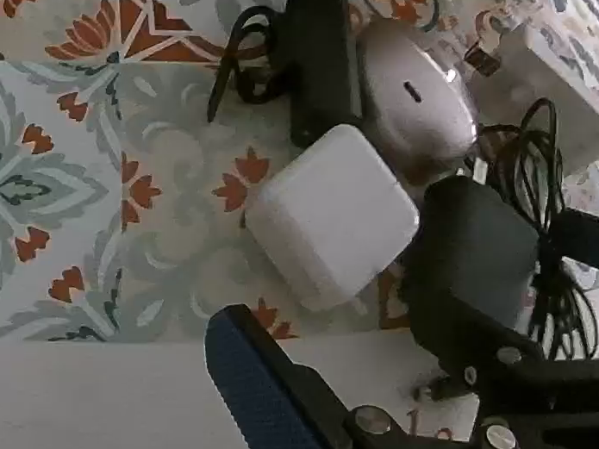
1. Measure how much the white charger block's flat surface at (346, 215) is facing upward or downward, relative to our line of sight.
16° up.
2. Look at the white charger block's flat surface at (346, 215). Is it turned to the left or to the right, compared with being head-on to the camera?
Right.
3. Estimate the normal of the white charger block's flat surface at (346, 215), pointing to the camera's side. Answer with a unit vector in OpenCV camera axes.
[0.33, -0.23, -0.92]
